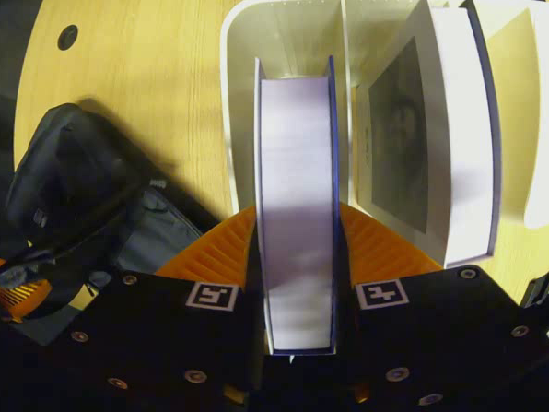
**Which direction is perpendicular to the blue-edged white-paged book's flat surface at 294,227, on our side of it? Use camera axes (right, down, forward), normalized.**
[-0.08, 0.11, -0.99]

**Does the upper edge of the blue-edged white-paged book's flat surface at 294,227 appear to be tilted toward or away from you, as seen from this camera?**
toward

